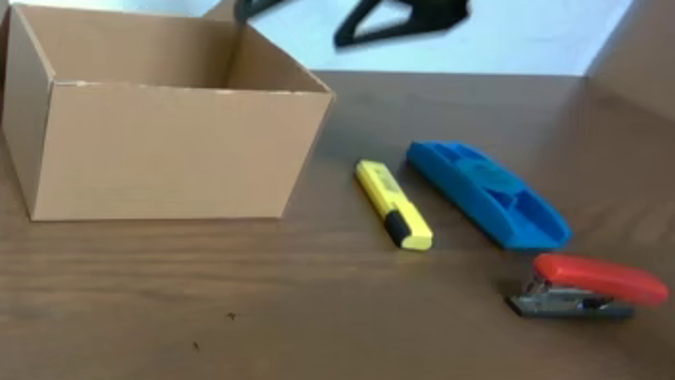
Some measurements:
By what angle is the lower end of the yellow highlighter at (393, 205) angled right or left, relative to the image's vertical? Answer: Right by 33 degrees.
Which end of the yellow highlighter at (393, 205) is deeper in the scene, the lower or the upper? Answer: Upper.
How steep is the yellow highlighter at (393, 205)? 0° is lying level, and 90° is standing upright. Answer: 0 degrees.
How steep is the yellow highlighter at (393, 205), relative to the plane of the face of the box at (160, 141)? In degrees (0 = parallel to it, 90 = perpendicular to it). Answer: 74 degrees.
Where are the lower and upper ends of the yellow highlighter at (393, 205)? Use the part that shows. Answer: (422, 251) and (363, 159)
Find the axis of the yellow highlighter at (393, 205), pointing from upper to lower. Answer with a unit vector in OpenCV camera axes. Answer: (0.28, 0.54, -0.80)
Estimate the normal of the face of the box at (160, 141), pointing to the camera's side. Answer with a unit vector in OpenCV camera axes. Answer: (0.49, 0.60, -0.63)
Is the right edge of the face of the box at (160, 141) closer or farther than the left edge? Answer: Farther.
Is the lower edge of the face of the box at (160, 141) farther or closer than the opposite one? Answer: Farther.
